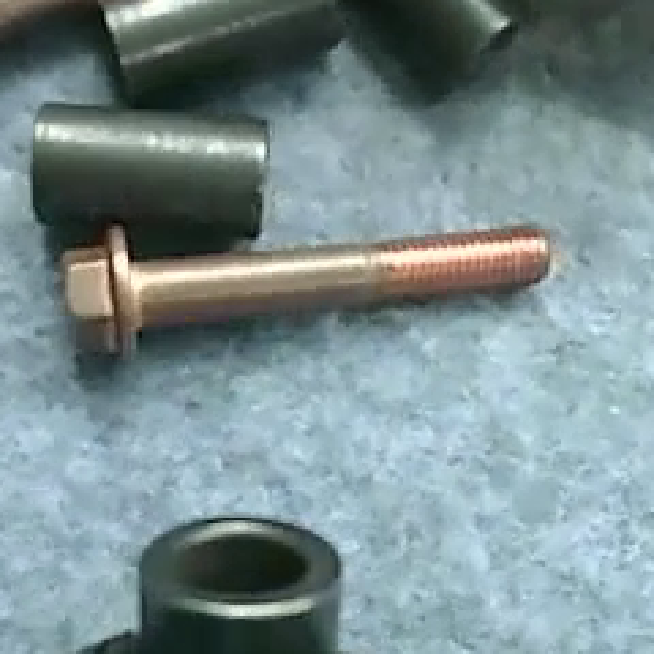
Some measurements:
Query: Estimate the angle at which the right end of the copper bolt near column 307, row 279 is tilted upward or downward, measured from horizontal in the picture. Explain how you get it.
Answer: Ends: right column 550, row 254; left column 67, row 304
Result: up by 6 degrees
